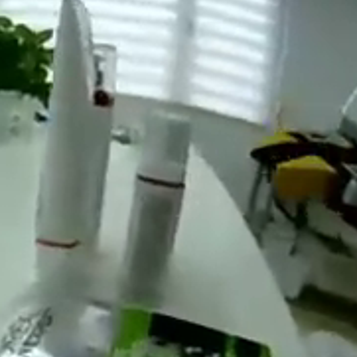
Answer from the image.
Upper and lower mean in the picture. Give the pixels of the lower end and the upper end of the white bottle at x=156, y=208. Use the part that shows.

x=137, y=303 and x=169, y=113

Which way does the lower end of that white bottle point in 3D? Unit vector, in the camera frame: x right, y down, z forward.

(-0.20, 0.98, 0.09)

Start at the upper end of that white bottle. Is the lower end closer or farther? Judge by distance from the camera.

farther

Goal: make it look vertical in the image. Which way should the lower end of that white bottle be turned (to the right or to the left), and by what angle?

turn it to the right by 10 degrees

